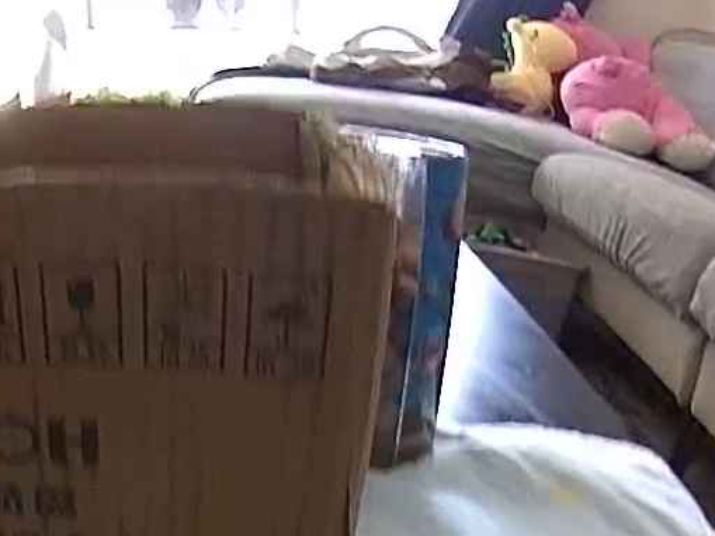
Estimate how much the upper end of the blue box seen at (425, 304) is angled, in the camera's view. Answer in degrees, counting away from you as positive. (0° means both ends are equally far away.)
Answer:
-15
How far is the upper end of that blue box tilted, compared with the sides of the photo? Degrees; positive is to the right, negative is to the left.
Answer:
5
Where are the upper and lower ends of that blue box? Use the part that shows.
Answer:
(435, 138) and (404, 471)
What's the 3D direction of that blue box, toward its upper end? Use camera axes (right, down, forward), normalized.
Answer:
(0.09, -0.97, -0.22)
